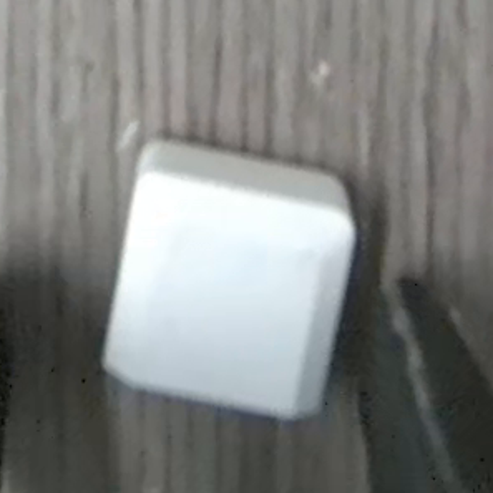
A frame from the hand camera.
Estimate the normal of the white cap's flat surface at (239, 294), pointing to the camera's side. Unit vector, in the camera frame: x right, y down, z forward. x=-0.02, y=0.45, z=-0.89
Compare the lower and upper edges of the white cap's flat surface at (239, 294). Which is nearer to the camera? upper
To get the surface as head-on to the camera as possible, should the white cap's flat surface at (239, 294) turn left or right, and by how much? turn it 2° right
